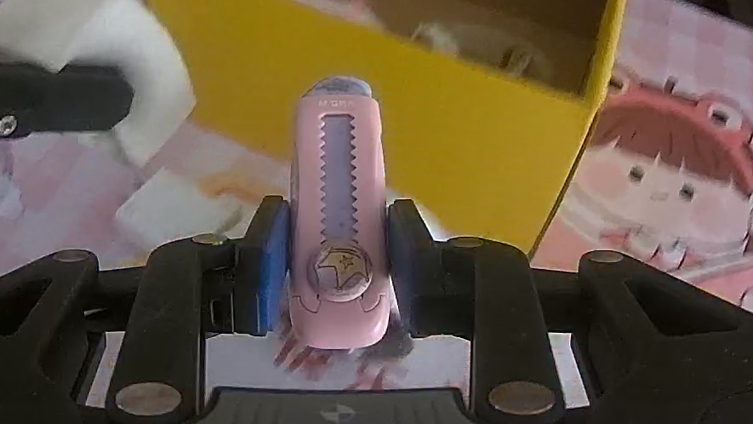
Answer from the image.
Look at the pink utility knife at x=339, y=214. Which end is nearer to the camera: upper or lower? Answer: the lower end
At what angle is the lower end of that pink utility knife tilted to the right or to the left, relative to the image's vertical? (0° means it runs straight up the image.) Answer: 3 deg to the right
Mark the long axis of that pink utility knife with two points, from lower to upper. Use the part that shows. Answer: x=345, y=352 and x=332, y=76
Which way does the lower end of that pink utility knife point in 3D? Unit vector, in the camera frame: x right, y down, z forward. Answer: (0.07, 0.92, -0.39)
